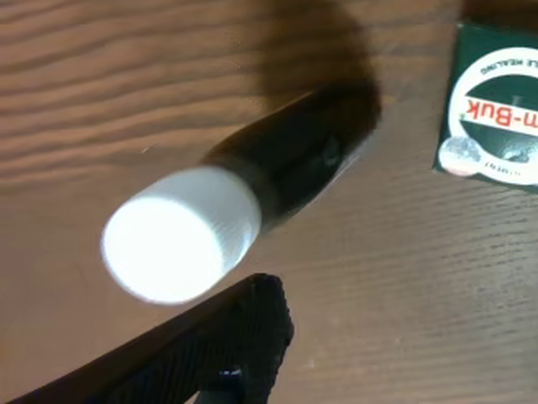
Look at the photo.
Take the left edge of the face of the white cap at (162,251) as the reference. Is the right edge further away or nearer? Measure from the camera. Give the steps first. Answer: Normal (right, down, forward): [-0.37, 0.34, -0.86]
Result: Nearer
